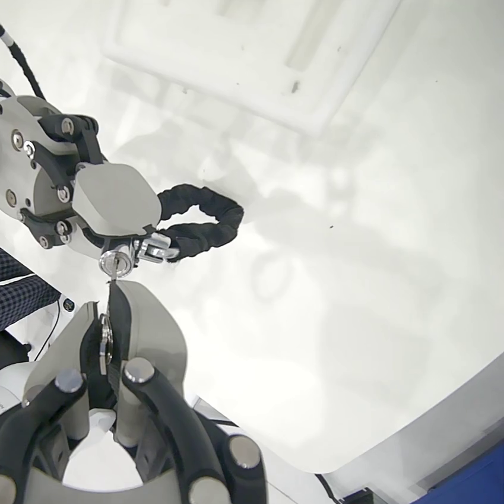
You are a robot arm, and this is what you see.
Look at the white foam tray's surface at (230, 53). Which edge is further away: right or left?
Left
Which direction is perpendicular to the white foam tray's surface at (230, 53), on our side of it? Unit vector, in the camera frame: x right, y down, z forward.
x=-0.11, y=0.15, z=-0.98
